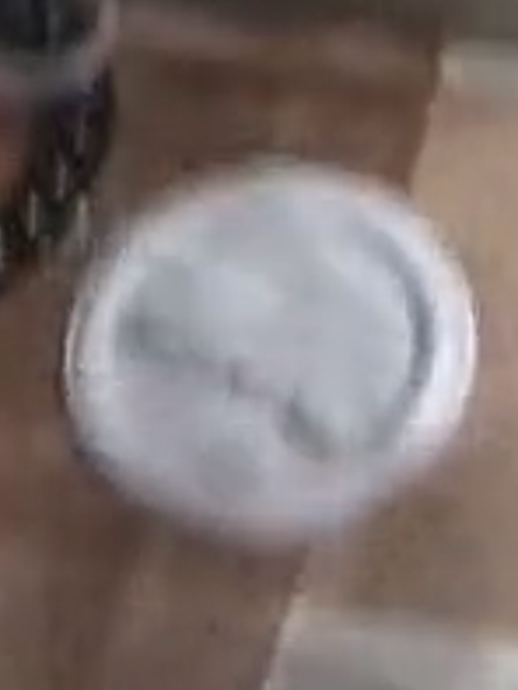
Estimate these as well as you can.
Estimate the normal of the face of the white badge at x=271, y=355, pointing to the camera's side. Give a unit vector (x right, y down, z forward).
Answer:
x=-0.18, y=-0.25, z=-0.95
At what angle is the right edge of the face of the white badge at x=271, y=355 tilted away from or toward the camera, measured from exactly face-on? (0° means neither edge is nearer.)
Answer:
10 deg toward
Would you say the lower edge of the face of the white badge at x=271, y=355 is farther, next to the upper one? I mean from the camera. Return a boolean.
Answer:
false
